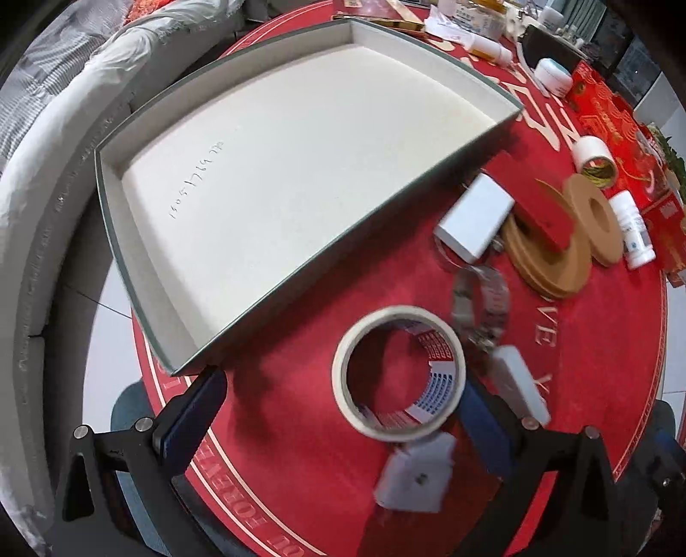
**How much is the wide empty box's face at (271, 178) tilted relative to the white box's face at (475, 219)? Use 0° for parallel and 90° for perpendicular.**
2 deg

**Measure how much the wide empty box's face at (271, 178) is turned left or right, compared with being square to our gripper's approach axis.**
Left by 1 deg

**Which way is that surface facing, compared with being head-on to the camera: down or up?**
Up

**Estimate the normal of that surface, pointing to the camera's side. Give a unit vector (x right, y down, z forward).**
x=0.02, y=-0.29, z=-0.96

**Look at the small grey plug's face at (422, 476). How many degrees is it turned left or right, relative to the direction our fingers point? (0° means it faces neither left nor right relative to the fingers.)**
Right by 1 deg

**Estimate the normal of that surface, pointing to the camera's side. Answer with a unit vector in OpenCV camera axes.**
x=0.05, y=-0.39, z=-0.92

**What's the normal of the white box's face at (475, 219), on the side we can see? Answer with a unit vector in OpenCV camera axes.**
x=0.00, y=-0.25, z=-0.97

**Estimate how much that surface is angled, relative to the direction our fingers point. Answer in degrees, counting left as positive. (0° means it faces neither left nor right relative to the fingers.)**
3

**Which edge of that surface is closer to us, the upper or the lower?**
Lower

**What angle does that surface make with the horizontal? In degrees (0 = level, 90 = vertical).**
3 deg

